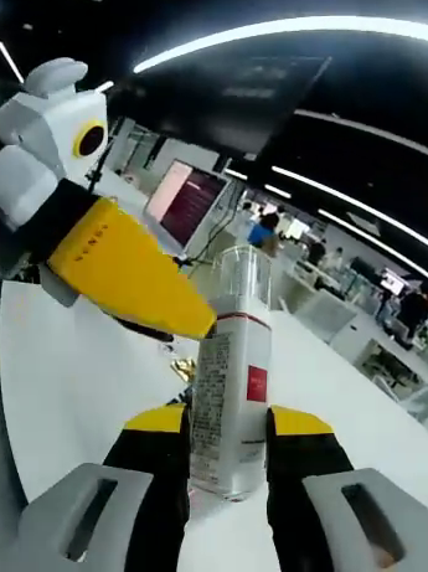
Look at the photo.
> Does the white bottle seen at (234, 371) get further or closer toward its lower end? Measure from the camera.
Closer.
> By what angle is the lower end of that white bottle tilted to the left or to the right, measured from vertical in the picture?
Left by 7 degrees.
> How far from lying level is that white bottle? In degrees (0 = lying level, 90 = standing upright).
40 degrees.
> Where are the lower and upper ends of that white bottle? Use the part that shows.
(218, 499) and (248, 241)
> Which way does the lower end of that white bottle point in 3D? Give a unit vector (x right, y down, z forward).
(-0.15, 0.86, -0.48)
